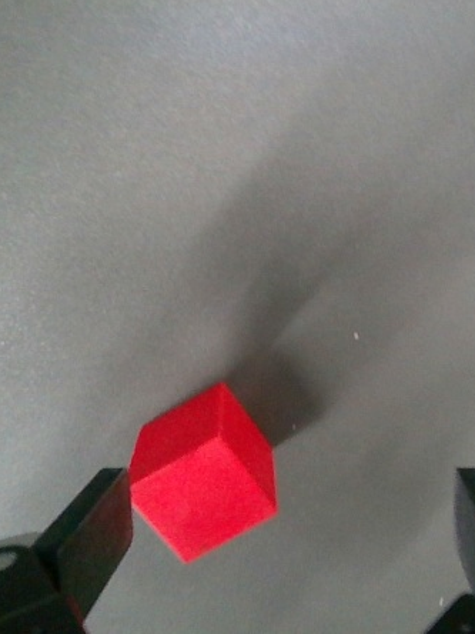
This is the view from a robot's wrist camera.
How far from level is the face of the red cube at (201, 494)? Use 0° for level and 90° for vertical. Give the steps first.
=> Normal (right, down, forward): x=-0.03, y=0.29, z=-0.96
Up: x=-0.02, y=0.34, z=-0.94
Result: 3°
